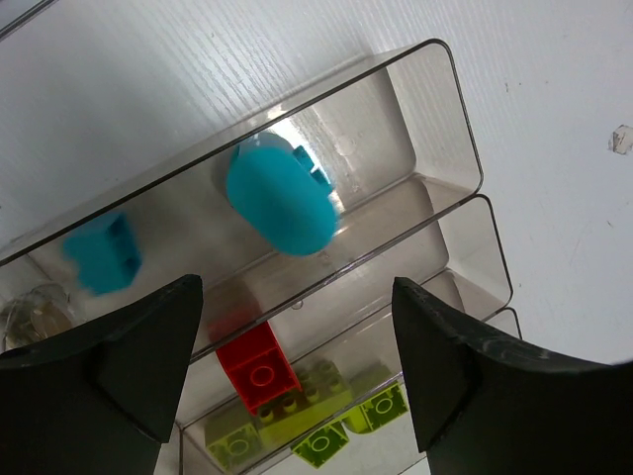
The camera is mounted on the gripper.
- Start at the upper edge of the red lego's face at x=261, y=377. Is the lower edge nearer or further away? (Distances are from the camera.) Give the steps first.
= Normal (right, down, forward): x=0.30, y=0.28, z=-0.91
Result: Further away.
